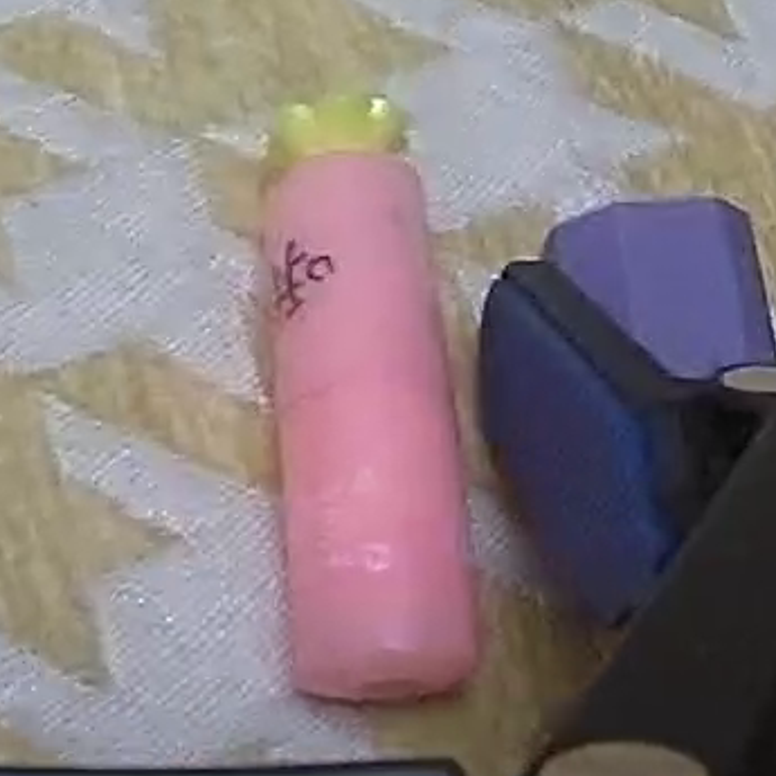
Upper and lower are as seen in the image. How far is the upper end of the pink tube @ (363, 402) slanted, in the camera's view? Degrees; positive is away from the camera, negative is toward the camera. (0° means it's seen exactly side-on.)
24
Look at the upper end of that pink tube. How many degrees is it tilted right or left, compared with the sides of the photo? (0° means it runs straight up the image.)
left by 4 degrees
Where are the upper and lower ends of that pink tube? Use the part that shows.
(340, 102) and (382, 700)
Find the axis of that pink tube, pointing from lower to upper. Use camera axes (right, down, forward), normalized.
(-0.08, -0.92, 0.39)
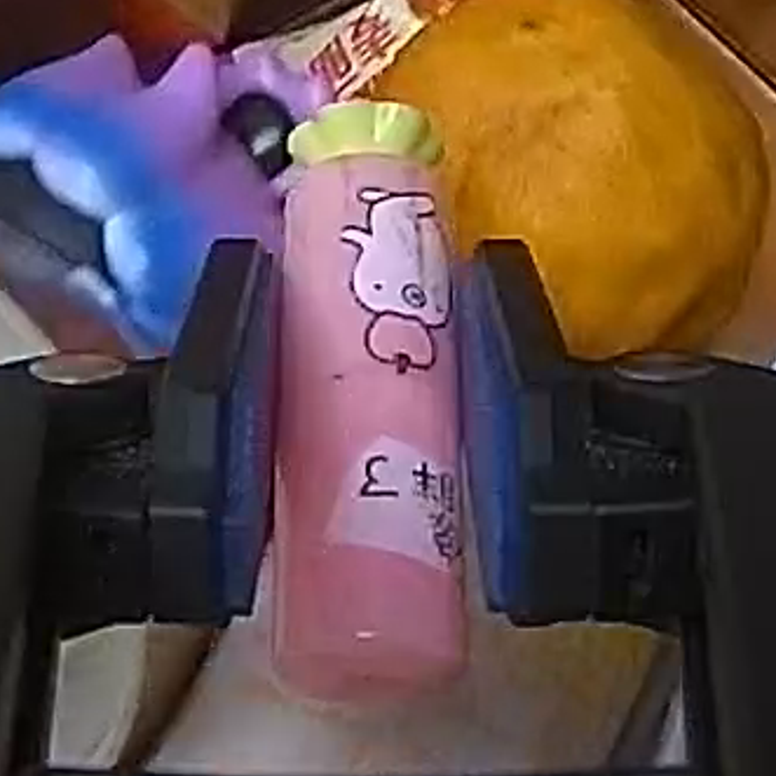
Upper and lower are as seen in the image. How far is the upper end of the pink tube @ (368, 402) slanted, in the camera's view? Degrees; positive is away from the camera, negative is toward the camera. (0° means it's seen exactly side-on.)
43
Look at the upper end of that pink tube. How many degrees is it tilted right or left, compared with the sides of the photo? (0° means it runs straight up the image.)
left by 1 degree
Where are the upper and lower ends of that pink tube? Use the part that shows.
(361, 102) and (376, 701)
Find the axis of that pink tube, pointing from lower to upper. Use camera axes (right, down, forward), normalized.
(-0.03, -0.75, 0.66)
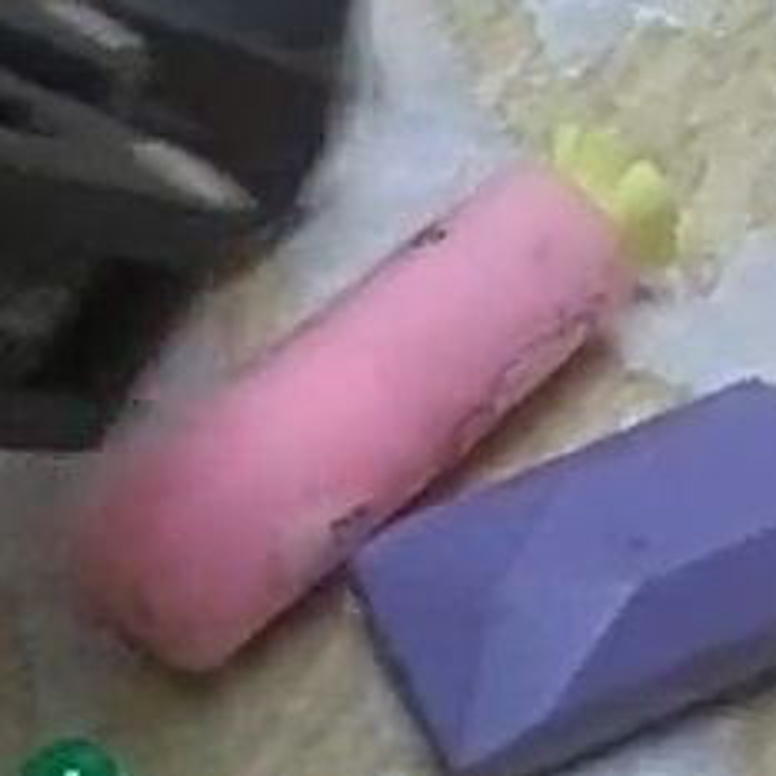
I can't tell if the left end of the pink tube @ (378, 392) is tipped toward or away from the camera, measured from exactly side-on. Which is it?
toward the camera
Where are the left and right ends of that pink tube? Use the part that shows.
(100, 615) and (655, 167)
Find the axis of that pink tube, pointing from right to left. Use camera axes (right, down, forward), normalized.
(-0.69, 0.56, -0.45)
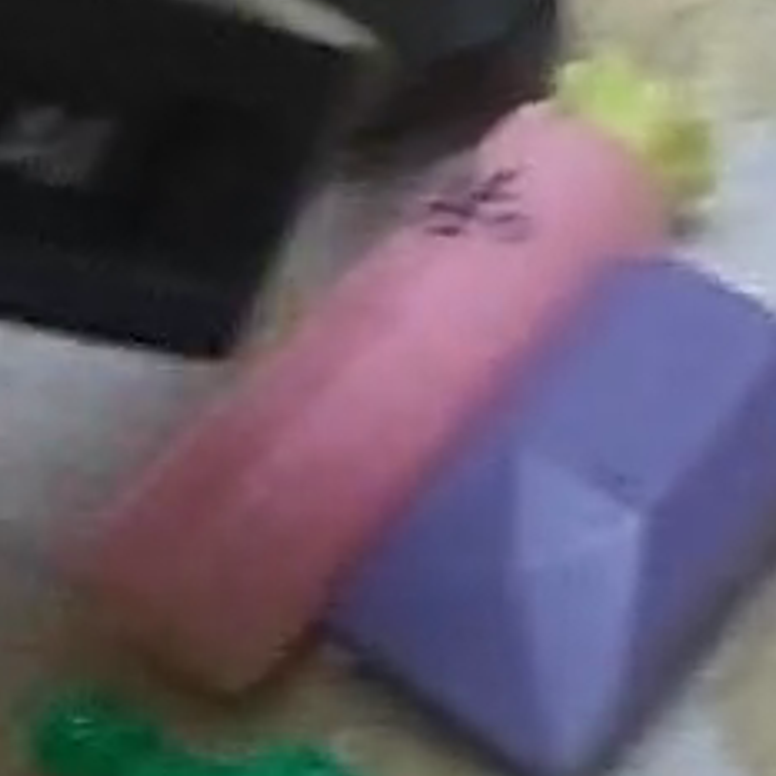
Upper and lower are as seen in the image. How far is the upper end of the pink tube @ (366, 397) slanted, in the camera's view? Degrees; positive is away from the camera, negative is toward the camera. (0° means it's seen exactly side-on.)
20
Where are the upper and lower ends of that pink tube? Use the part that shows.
(602, 127) and (130, 667)
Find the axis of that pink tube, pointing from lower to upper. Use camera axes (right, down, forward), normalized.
(0.62, -0.71, 0.34)
